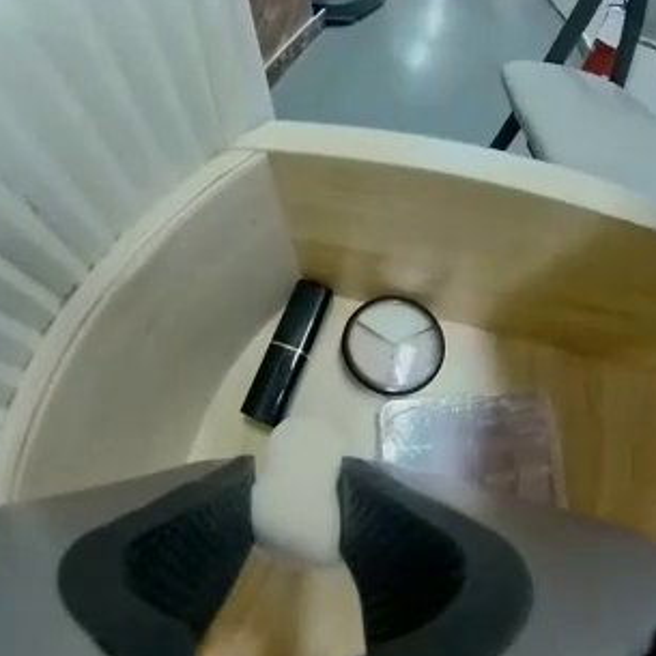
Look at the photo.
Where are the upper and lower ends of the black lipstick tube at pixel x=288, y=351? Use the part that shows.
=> x=317, y=283 and x=258, y=421
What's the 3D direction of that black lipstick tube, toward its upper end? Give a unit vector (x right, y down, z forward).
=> x=0.35, y=-0.89, z=0.29
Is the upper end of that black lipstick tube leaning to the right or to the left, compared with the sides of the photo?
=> Right.
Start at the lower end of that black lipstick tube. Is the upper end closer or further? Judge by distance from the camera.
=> Further.
